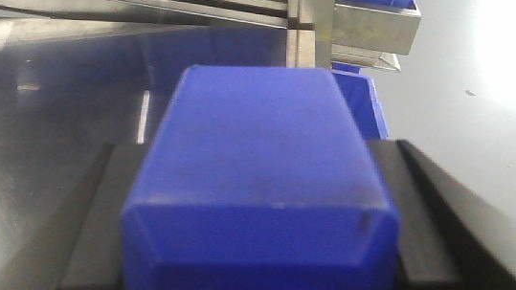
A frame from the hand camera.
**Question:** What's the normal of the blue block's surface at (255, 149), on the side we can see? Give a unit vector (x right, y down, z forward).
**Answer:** [-0.03, -0.85, -0.53]

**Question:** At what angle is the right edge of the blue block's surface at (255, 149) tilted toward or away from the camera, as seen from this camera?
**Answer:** toward by 4°

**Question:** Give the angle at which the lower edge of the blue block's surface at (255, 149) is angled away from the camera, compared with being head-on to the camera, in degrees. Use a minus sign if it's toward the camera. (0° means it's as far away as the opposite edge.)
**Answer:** -57

